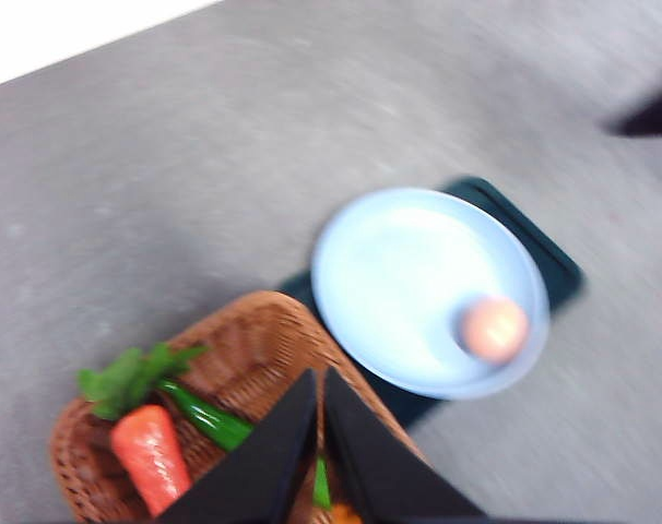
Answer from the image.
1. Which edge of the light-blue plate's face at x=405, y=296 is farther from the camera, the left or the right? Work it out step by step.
Normal (right, down, forward): x=0.09, y=-0.50, z=-0.86
Result: The right edge
